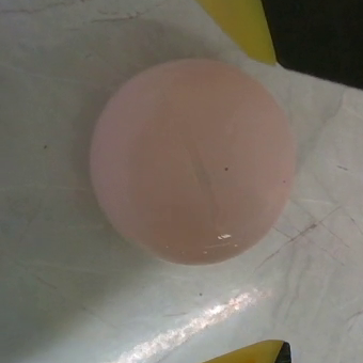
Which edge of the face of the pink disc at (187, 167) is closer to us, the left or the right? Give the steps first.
Normal (right, down, forward): x=0.37, y=0.10, z=-0.92
Result: Left
